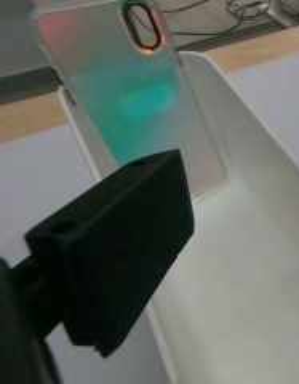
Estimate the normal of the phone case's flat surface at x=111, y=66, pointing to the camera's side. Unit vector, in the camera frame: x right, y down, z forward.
(0.36, 0.36, -0.86)
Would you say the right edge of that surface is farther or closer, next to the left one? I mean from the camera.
Farther
